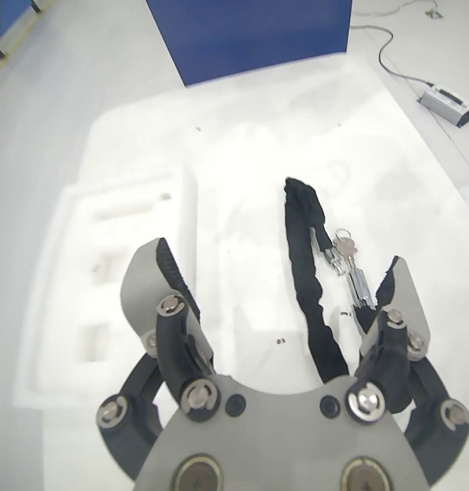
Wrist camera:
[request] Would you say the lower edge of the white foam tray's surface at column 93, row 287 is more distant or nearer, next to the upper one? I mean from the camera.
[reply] Nearer
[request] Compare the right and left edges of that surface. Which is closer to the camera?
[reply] The right edge
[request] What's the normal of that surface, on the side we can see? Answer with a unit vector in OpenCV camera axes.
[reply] (-0.26, -0.43, -0.87)
